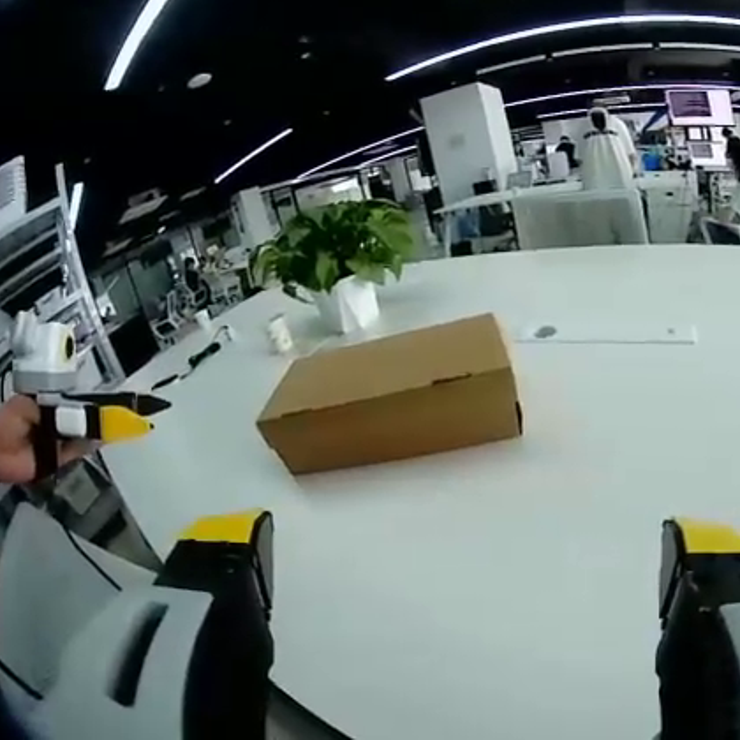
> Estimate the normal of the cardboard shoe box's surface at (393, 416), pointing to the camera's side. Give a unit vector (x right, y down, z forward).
x=-0.16, y=0.50, z=-0.85
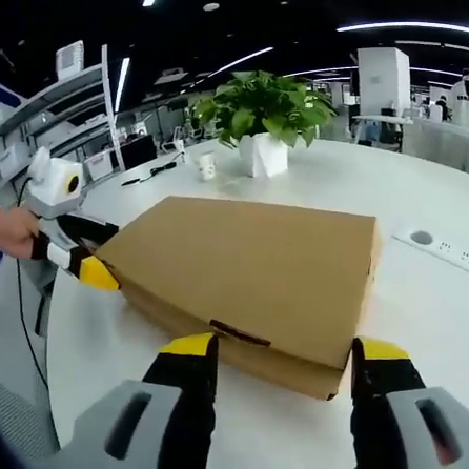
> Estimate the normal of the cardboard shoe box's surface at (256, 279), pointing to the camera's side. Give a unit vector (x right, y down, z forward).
x=-0.24, y=-0.80, z=-0.56
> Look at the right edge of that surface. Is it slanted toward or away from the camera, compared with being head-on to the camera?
toward
